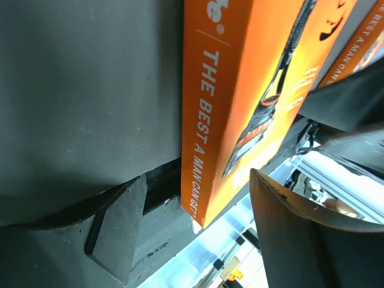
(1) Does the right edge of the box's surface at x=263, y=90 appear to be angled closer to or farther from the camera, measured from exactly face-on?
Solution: farther
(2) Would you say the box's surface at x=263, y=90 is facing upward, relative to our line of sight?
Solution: no
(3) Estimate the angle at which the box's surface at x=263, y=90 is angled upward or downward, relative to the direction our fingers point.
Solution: 3° down
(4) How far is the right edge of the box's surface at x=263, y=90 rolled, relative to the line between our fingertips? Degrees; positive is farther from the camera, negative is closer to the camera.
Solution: 45
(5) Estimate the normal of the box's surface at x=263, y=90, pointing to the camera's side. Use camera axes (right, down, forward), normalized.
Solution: [0.69, 0.57, -0.45]
